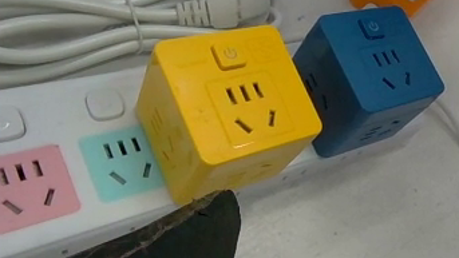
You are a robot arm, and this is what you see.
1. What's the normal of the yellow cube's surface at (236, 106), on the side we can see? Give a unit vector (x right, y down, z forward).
[0.25, -0.39, -0.89]
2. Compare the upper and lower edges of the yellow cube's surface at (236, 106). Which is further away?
The upper edge.
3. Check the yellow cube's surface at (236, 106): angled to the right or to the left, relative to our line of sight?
To the right.
